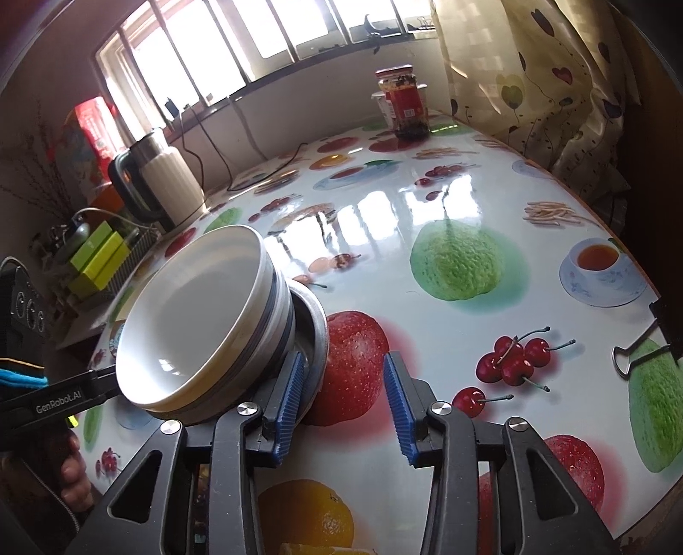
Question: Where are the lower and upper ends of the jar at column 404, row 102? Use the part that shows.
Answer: column 414, row 139 and column 393, row 67

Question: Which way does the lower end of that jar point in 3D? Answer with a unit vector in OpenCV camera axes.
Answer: x=0.33, y=0.69, z=0.65

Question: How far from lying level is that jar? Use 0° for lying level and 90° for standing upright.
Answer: 89 degrees

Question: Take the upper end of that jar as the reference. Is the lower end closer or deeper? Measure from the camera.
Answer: deeper

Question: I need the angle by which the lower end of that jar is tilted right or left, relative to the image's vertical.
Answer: right by 16 degrees

